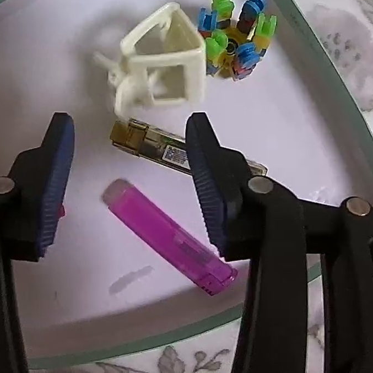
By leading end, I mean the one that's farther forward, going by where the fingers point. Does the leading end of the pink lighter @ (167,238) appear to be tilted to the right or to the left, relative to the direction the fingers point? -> Left
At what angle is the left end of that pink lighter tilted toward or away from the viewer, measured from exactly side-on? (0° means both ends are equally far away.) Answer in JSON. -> {"direction": "toward", "degrees": 4}
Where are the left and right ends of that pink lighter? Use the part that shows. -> (109,184) and (227,287)
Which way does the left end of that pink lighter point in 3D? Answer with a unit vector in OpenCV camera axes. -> [-0.74, -0.67, 0.00]
